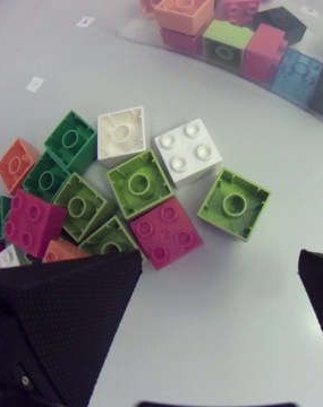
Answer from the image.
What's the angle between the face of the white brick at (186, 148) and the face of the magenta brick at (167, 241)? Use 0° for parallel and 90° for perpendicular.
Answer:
2°
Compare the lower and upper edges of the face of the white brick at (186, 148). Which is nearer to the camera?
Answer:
the lower edge
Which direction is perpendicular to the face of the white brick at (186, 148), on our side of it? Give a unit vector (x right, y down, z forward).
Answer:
x=-0.17, y=-0.15, z=-0.97
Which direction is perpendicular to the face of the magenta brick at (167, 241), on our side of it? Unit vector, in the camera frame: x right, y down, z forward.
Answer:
x=-0.21, y=-0.15, z=-0.97
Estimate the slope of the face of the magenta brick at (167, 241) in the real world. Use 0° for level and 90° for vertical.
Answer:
1°
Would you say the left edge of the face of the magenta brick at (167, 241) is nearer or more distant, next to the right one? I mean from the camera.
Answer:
more distant
